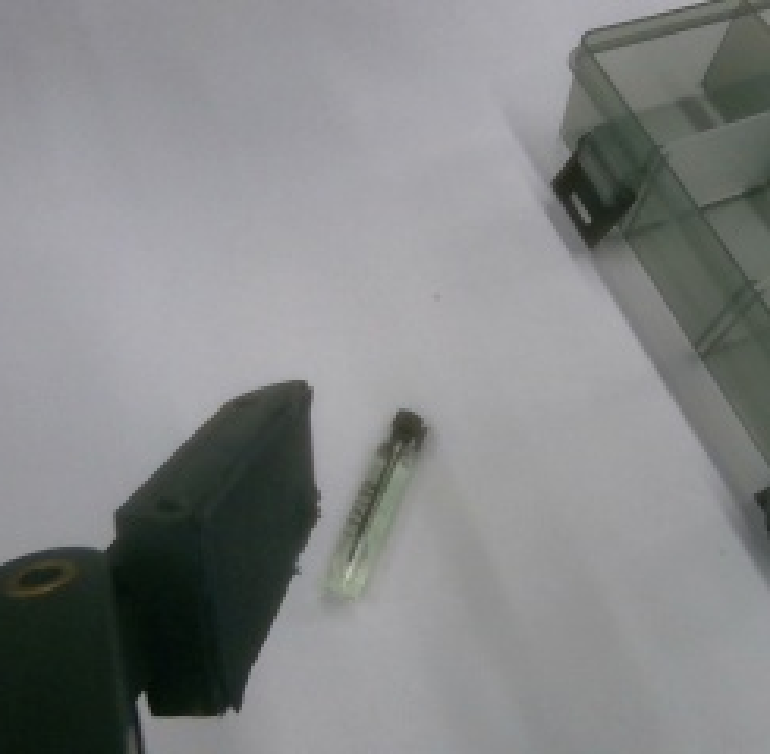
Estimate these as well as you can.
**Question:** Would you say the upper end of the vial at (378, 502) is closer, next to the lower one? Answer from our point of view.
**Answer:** No.

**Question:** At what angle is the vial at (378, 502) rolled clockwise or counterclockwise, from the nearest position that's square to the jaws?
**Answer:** 26 degrees clockwise.

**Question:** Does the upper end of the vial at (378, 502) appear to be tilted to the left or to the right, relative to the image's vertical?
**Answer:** To the right.

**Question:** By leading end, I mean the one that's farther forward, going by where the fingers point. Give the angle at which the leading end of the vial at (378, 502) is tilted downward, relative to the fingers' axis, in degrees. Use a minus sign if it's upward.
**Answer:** -48

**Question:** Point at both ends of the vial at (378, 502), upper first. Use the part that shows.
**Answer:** (416, 413) and (338, 596)

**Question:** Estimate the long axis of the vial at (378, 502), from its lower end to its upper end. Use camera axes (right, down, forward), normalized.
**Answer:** x=0.39, y=-0.86, z=0.33

